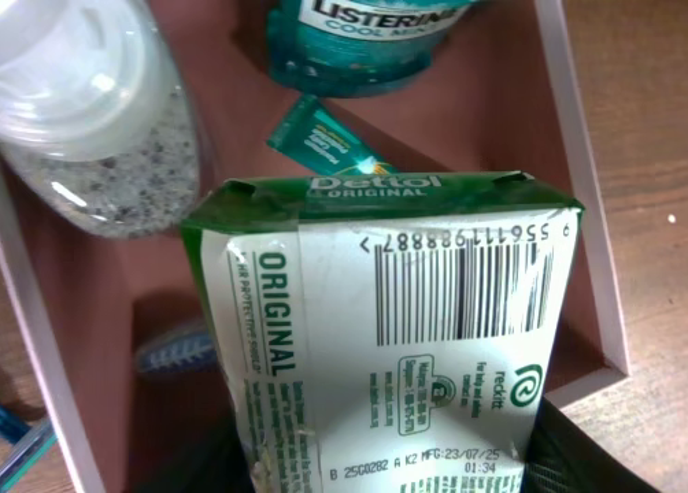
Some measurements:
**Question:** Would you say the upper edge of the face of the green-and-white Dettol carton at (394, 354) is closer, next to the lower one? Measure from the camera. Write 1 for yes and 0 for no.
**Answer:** 1

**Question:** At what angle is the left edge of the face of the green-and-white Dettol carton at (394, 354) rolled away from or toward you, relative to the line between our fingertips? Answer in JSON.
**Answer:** {"direction": "toward", "degrees": 8}

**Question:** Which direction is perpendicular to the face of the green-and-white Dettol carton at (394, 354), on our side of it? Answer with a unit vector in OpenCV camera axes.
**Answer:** x=0.03, y=0.36, z=-0.93

